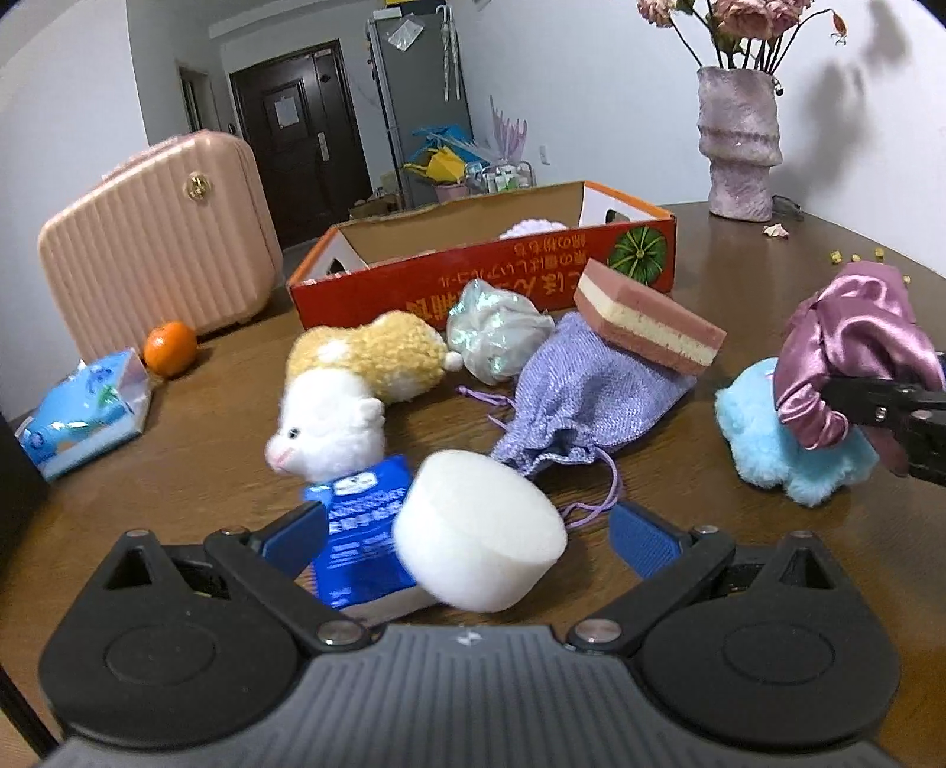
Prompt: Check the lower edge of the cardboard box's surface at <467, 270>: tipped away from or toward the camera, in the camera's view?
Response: away from the camera

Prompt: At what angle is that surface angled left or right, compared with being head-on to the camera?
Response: right by 7 degrees

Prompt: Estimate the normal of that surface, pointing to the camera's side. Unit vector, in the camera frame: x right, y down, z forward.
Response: [0.12, 0.57, -0.81]

